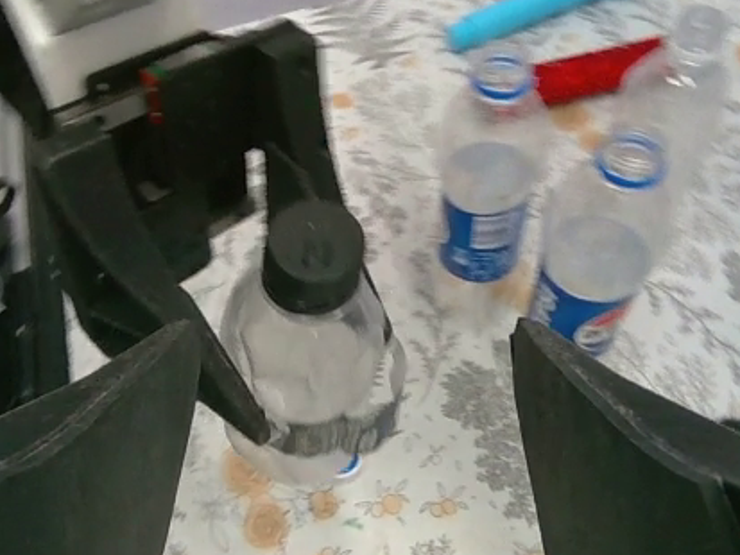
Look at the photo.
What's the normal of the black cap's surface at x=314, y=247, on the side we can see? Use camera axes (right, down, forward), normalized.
x=0.07, y=-0.51, z=-0.86
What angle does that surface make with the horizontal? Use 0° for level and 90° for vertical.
7°.
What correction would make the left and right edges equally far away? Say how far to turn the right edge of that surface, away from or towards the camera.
0°.
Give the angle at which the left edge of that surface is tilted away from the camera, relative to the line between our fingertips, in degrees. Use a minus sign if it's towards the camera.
-4
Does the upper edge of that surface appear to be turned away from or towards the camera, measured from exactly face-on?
Away.
